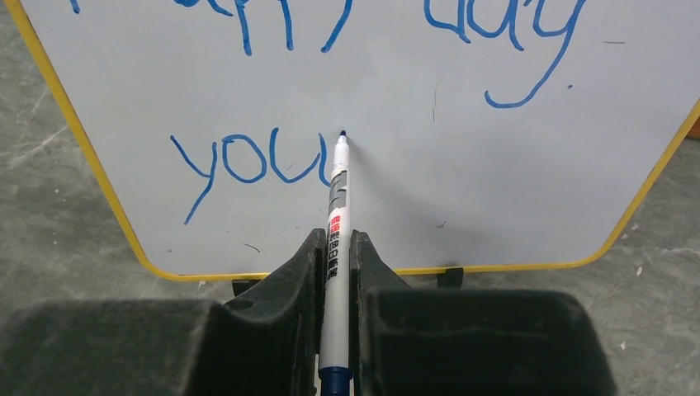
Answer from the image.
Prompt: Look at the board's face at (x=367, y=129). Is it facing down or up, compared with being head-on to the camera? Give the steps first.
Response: Normal (right, down, forward): (0.04, 0.62, -0.78)
Result: down

